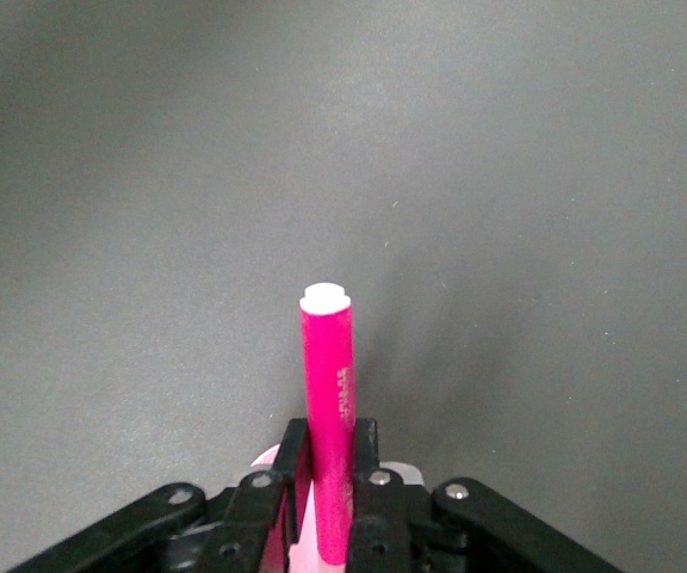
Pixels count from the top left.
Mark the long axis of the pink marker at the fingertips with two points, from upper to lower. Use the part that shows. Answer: x=326, y=283 and x=335, y=564
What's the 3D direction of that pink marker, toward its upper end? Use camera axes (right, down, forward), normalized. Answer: [-0.02, -0.96, -0.28]
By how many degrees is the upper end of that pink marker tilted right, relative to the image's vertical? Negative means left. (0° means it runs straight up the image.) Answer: -2
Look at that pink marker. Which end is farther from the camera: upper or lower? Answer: the lower end
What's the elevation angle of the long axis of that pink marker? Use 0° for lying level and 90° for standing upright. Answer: 27 degrees
